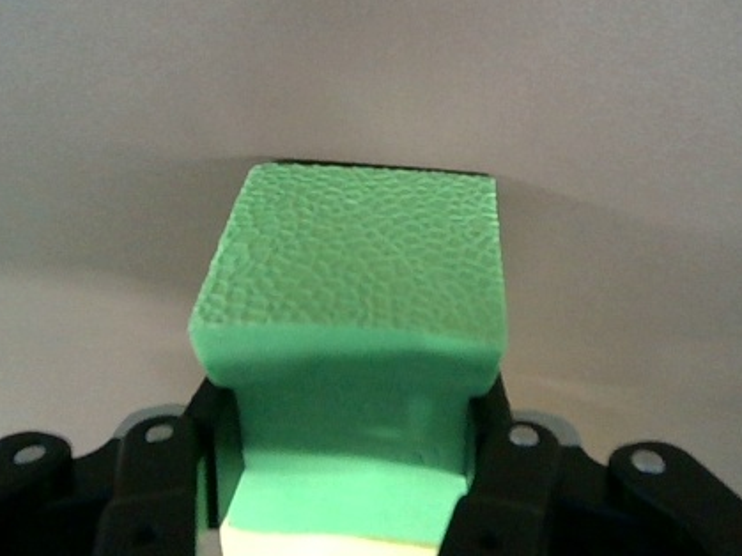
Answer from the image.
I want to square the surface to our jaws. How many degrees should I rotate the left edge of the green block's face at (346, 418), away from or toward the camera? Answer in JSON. {"turn": "toward", "degrees": 2}
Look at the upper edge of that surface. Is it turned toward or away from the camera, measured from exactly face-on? toward
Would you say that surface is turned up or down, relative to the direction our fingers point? down
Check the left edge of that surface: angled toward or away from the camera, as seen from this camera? away
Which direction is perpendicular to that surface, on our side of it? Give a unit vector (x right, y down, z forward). [-0.07, 0.59, -0.81]
